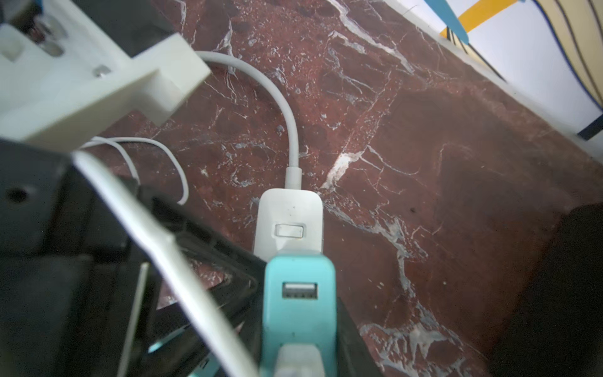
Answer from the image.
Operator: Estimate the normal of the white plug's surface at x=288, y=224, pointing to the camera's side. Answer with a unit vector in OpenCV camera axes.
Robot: x=0.00, y=-0.22, z=-0.98
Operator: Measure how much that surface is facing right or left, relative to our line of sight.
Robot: 3° left
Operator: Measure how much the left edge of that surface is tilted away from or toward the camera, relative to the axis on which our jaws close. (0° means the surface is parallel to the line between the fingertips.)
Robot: 1° away
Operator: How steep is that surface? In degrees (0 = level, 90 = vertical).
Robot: 5°
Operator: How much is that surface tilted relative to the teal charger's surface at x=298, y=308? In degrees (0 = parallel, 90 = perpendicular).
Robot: 3°
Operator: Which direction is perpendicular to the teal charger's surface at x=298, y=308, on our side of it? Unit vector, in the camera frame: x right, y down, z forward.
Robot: x=0.01, y=-0.26, z=-0.97
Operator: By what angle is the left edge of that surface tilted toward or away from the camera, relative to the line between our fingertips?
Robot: 1° away
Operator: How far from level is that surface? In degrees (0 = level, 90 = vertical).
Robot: 4°
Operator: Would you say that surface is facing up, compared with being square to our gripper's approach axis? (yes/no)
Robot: yes
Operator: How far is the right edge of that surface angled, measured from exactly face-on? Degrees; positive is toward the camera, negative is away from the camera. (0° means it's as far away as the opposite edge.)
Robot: 0
